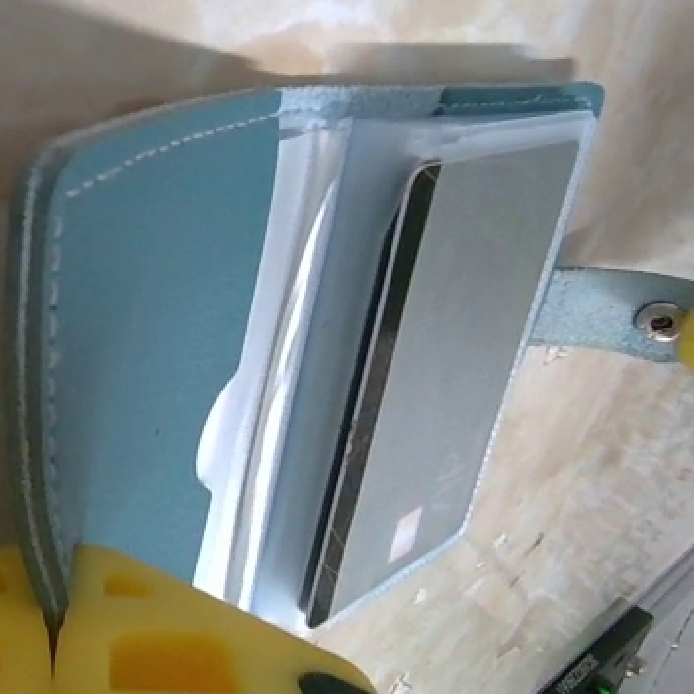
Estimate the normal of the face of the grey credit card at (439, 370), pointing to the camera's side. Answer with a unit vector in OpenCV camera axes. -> x=0.80, y=0.36, z=-0.47
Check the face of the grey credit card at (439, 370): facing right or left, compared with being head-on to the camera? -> Right.
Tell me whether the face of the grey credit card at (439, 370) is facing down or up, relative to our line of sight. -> Down.
